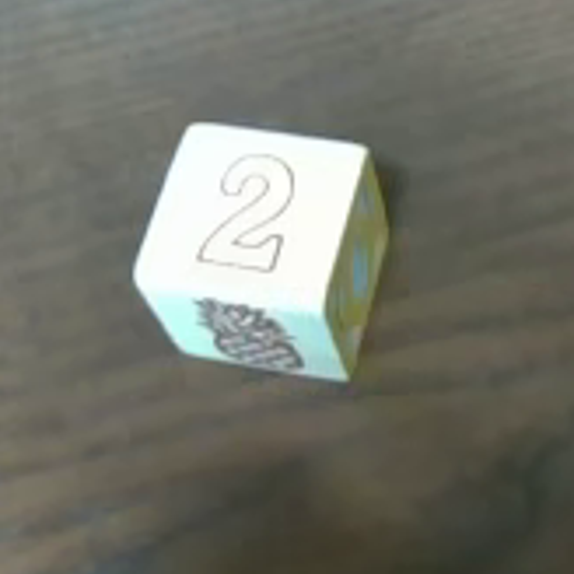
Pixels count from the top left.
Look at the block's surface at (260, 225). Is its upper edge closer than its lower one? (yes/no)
no
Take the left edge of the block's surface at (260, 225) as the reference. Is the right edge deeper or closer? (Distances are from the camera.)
closer
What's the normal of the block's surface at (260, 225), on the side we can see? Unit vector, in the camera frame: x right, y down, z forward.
x=-0.21, y=-0.39, z=-0.90
